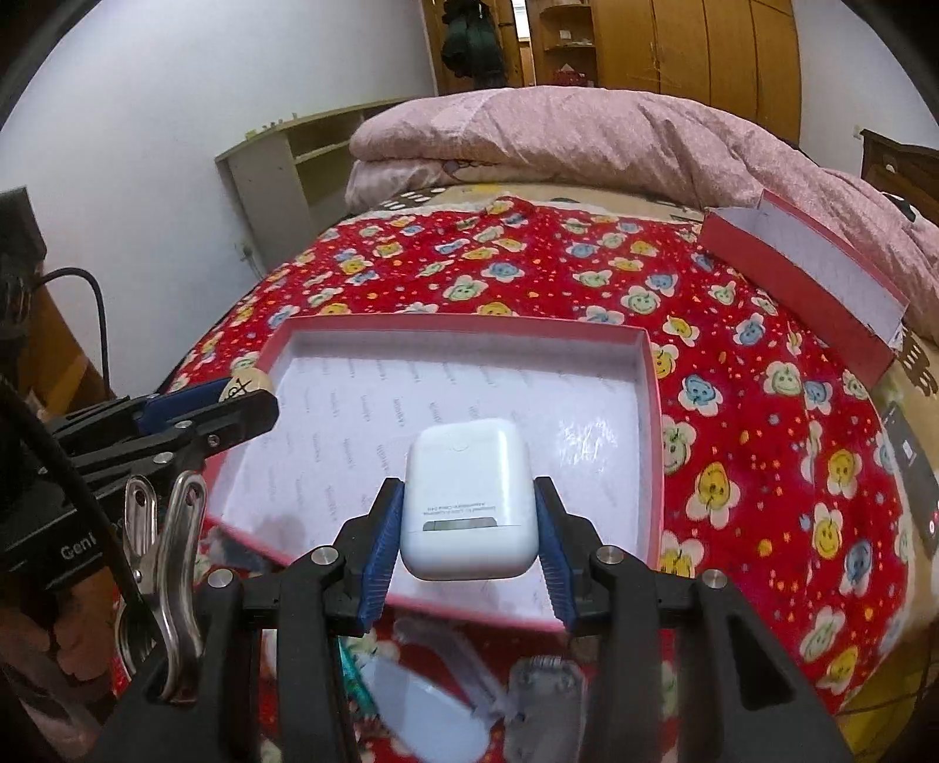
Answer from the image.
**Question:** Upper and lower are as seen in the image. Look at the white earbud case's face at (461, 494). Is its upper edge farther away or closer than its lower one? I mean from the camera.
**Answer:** Farther away.

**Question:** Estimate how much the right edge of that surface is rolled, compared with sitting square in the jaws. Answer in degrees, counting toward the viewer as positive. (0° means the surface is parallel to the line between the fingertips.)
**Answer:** 12

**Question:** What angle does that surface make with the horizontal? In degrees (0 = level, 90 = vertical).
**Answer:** 5°.

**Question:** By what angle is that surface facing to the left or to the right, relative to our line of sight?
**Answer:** 14° left.

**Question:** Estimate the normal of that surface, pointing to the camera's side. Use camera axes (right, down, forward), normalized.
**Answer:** [-0.20, -0.65, -0.73]

